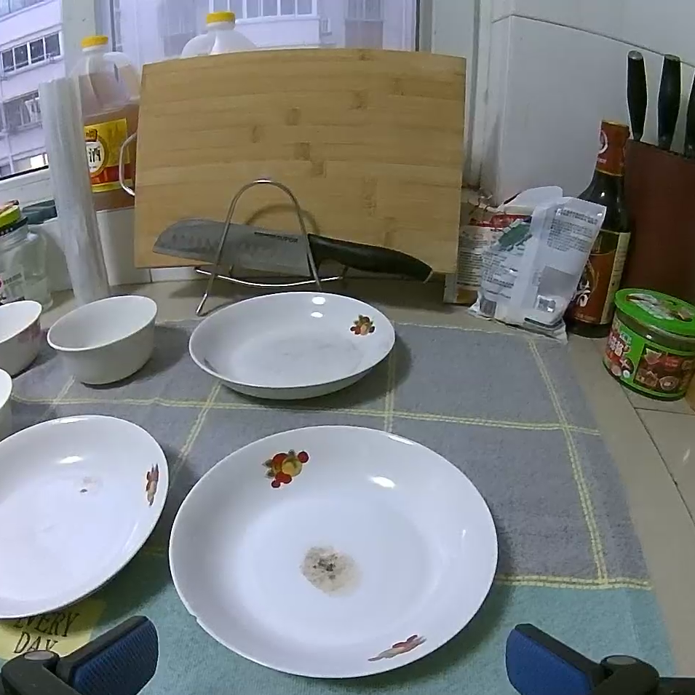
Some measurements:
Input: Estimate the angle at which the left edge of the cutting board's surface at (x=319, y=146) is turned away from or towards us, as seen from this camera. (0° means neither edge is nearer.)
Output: 6° away from us.
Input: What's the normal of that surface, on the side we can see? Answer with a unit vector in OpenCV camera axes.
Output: (-0.06, 0.18, -0.98)
